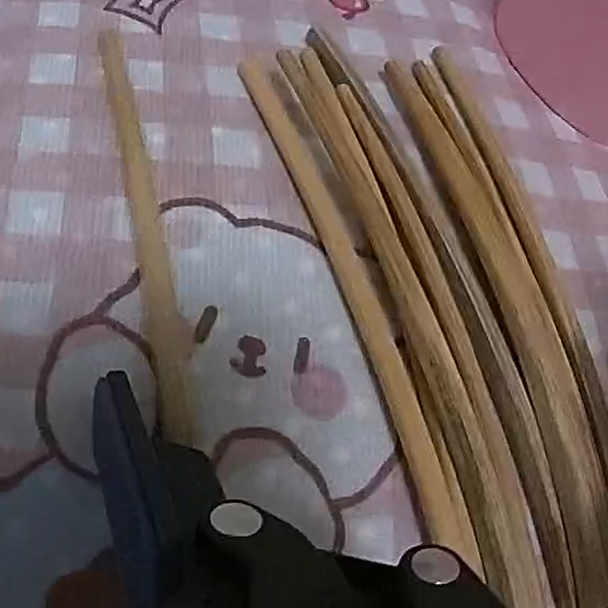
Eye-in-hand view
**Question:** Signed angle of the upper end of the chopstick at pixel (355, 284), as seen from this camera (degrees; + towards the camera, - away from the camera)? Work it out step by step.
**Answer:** Ends: upper (246, 61); lower (438, 515)
Axis, lower to upper (right, down, forward): (-0.35, -0.86, 0.36)
Result: -24

